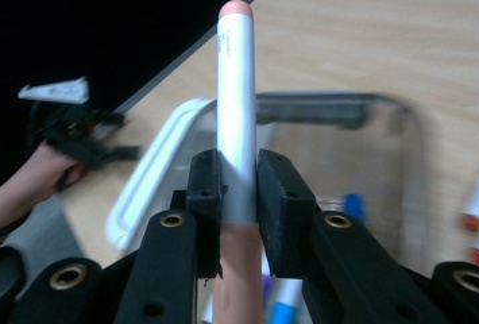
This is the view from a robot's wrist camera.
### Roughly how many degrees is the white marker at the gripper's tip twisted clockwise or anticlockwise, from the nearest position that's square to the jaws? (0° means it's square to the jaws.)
0 degrees

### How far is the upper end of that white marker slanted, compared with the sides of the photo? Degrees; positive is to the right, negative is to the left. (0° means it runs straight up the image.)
-1

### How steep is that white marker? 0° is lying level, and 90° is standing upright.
22 degrees

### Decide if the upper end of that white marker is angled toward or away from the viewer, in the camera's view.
Away

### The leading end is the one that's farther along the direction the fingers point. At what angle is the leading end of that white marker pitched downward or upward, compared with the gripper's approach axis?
59 degrees up

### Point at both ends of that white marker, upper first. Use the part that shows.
<235, 1> and <240, 223>

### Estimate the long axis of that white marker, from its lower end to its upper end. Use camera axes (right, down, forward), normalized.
x=-0.02, y=-0.97, z=0.23

